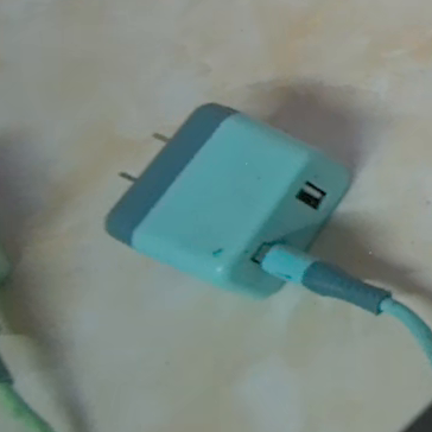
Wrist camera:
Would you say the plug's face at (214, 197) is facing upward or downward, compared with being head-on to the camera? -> Up.
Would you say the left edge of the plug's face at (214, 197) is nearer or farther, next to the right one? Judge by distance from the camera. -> Farther.
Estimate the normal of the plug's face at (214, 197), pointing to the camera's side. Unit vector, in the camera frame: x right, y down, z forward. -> (-0.52, -0.35, -0.78)
